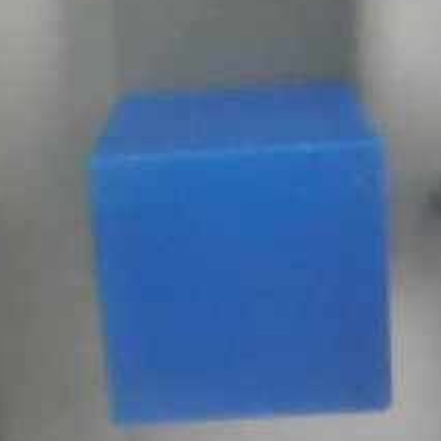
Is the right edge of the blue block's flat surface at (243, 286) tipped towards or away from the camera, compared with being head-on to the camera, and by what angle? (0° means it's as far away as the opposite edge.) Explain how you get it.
Normal (right, down, forward): x=0.00, y=0.29, z=-0.96
Result: 1° away from the camera
